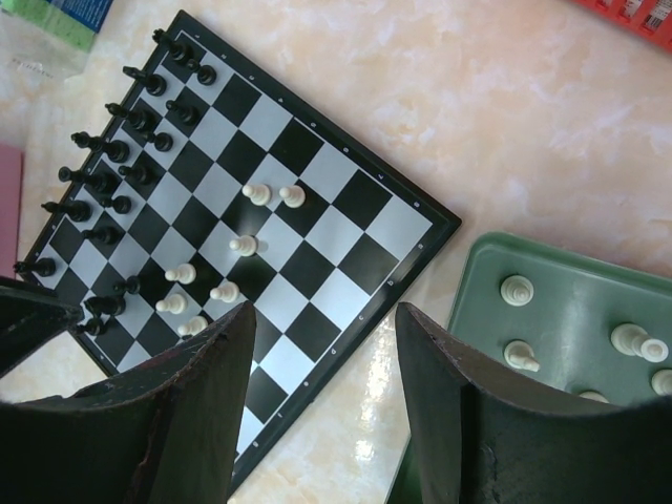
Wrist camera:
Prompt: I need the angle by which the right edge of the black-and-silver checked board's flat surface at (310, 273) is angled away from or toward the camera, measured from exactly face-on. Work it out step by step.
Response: Normal (right, down, forward): (-0.29, -0.02, -0.96)
Result: toward the camera by 20 degrees

